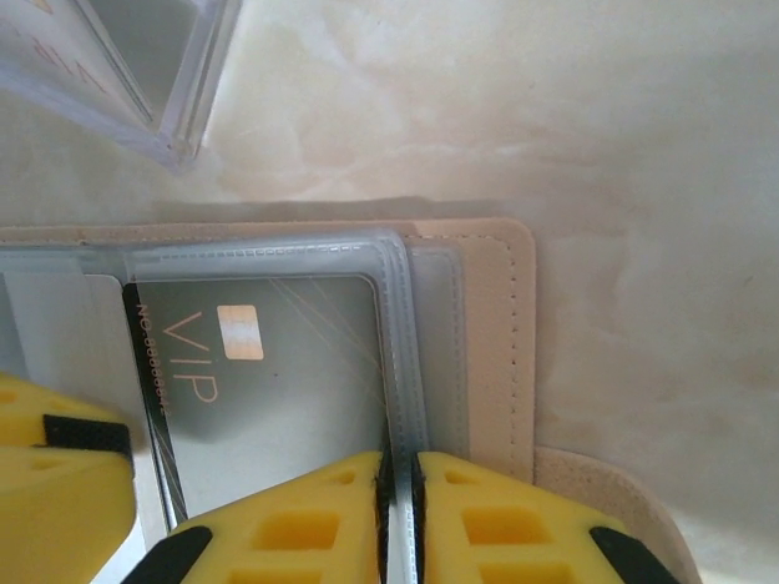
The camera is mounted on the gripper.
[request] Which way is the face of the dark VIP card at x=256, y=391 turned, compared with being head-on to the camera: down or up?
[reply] Down.
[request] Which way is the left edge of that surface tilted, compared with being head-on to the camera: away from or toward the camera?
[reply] Away.
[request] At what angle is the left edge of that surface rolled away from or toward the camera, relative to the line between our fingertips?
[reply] Away by 17 degrees.
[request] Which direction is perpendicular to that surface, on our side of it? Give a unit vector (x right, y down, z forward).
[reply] [-0.30, 0.23, -0.93]
